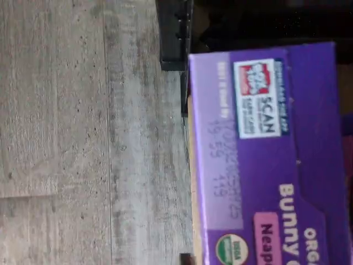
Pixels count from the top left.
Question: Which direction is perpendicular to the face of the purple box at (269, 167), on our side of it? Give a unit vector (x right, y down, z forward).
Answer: [0.02, -0.08, -1.00]

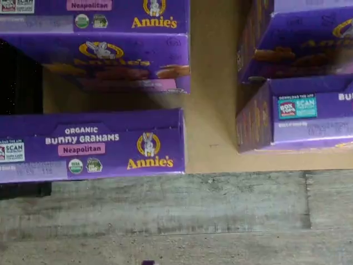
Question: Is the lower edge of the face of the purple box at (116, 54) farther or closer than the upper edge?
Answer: farther

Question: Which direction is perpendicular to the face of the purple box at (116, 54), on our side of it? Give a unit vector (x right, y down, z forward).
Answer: [-0.02, 0.99, -0.11]

